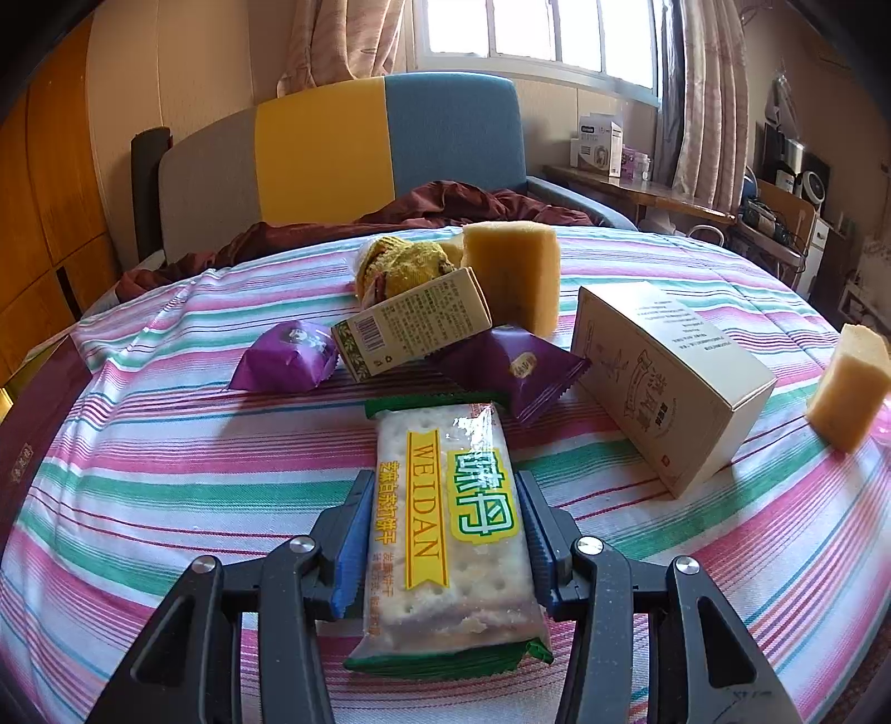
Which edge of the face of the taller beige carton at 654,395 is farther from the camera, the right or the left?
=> the left edge
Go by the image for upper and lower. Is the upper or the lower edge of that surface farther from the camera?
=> the lower edge
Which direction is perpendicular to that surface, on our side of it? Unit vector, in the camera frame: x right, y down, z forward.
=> x=-0.96, y=0.15, z=-0.22
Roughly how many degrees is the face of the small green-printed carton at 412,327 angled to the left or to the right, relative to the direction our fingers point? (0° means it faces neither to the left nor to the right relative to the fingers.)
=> to the left by 2°
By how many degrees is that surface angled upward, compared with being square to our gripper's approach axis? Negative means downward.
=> -1
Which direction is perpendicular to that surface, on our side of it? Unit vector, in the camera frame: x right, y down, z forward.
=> x=-0.02, y=0.20, z=-0.98
